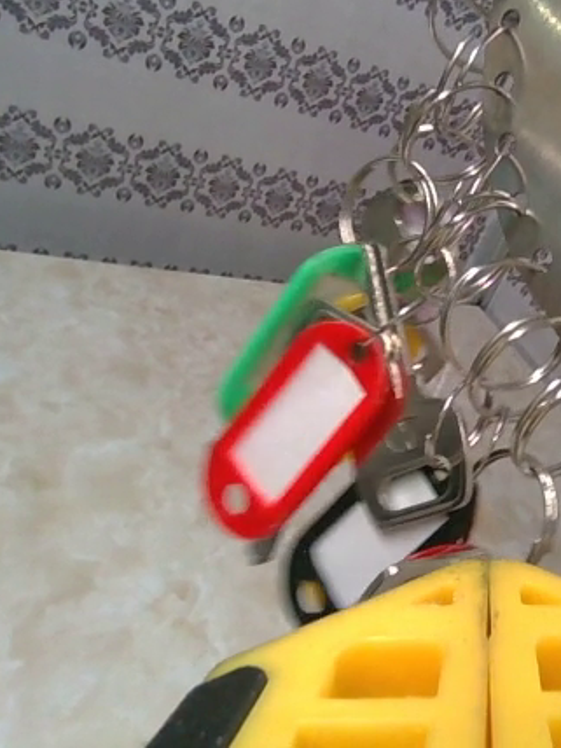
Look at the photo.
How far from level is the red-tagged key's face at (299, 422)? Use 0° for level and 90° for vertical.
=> 69 degrees
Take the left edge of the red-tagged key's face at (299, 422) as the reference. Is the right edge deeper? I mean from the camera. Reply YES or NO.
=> NO
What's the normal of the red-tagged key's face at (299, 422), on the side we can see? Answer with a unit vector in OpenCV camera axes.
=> [-0.54, -0.05, -0.84]
